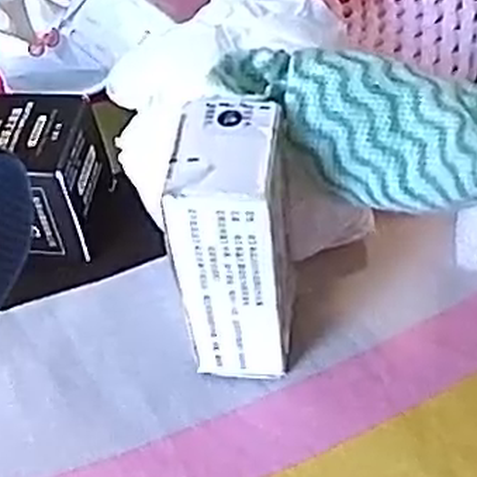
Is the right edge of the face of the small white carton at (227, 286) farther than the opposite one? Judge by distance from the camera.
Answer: no
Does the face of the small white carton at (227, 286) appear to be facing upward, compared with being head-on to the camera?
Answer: no
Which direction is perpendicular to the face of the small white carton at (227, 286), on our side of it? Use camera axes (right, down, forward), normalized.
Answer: (-0.10, 0.75, -0.65)
